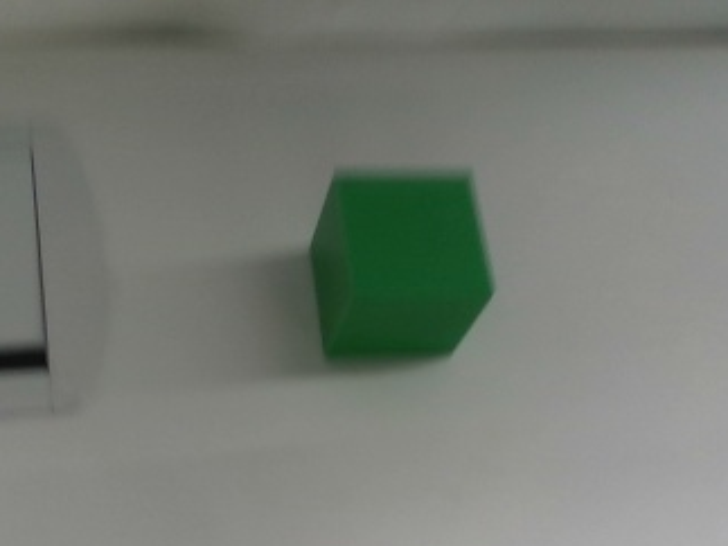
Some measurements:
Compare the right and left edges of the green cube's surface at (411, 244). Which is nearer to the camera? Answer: Left
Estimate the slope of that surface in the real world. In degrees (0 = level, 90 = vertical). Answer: 2°
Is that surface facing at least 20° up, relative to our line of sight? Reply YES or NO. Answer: YES
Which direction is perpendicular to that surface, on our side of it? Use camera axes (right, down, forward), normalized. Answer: x=0.19, y=-0.50, z=-0.85
